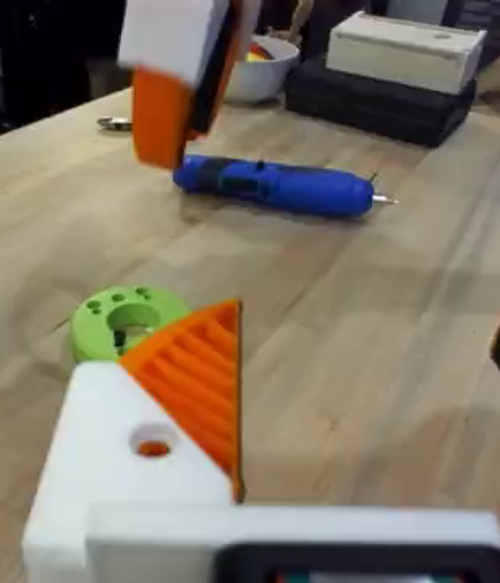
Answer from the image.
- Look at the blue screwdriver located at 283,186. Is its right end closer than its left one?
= Yep
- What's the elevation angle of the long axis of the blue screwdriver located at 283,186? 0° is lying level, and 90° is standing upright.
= 1 deg
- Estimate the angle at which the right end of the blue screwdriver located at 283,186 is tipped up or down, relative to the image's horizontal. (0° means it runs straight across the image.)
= Down by 9 deg
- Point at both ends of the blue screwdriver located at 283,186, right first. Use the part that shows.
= 395,204 and 174,169
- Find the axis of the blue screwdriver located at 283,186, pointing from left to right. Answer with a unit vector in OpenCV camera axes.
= (0.97, 0.19, -0.18)
